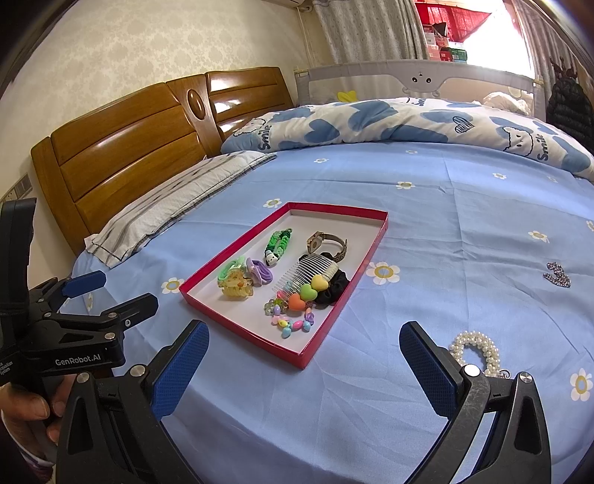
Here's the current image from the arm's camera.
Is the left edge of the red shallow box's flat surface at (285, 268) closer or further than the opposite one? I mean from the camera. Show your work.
Normal (right, down, forward): (-0.19, -0.83, -0.52)
Result: further
